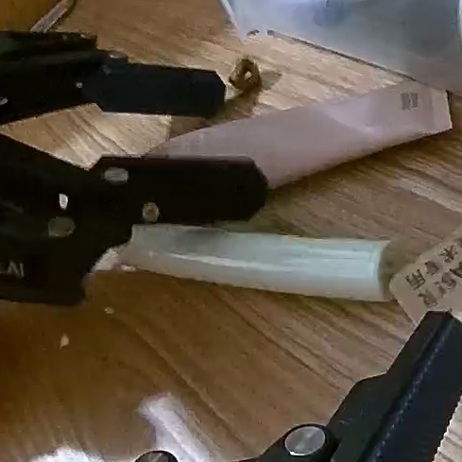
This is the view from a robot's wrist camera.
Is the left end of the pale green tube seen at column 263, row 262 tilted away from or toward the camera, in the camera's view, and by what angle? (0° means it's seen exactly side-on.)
41° away from the camera.

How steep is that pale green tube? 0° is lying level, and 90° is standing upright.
1°.

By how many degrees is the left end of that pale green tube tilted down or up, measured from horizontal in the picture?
6° up.

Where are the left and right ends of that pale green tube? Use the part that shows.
column 115, row 243 and column 414, row 275

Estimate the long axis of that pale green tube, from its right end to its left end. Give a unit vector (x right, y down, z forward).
x=-0.75, y=-0.05, z=0.66

